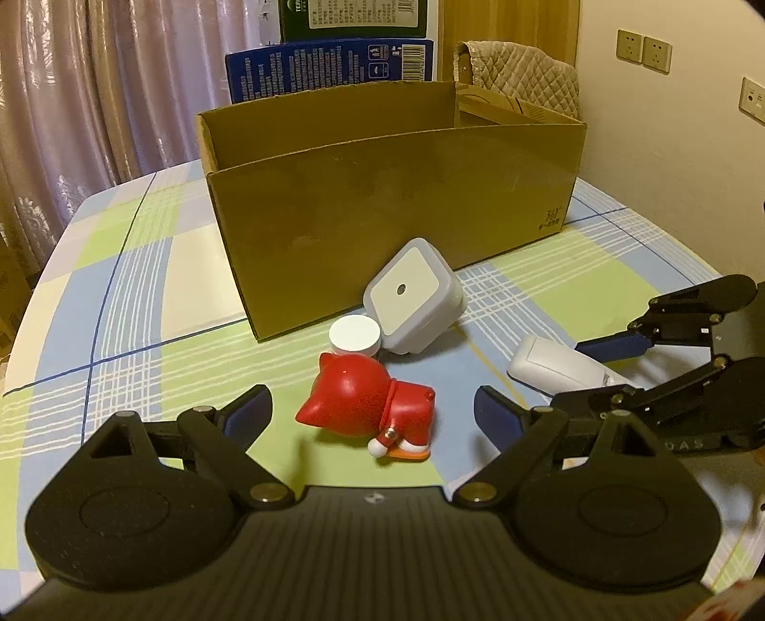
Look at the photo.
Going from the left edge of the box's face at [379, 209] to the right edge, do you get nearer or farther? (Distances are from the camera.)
Farther

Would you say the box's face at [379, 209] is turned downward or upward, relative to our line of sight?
Downward

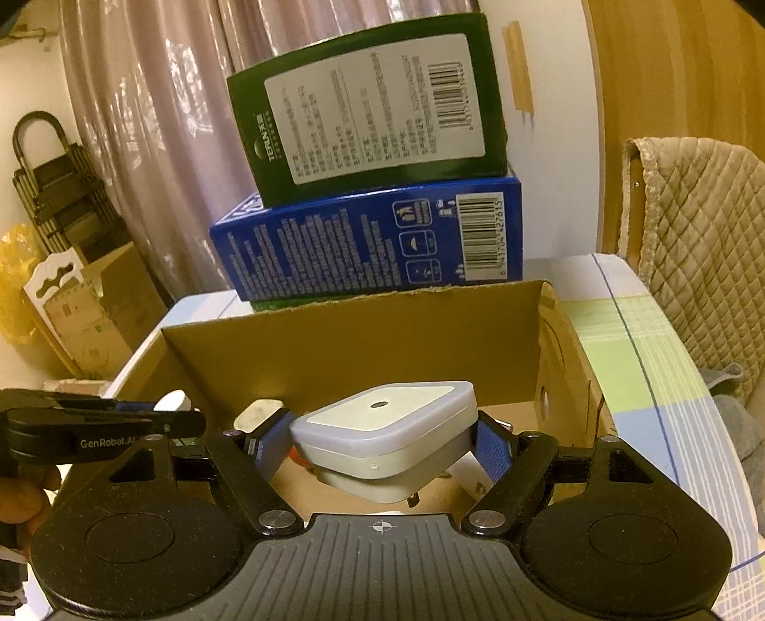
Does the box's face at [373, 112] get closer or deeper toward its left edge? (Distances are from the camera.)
Deeper

